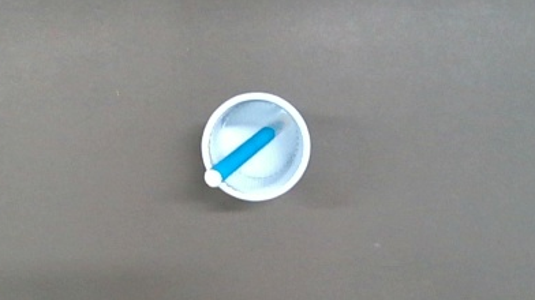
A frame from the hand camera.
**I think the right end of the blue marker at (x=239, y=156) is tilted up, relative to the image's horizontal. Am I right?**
Yes.

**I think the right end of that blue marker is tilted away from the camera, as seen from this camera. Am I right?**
Yes.

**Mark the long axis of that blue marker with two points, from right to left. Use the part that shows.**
(x=274, y=129) and (x=206, y=183)

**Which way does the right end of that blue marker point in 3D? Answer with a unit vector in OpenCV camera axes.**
x=0.49, y=-0.41, z=0.77

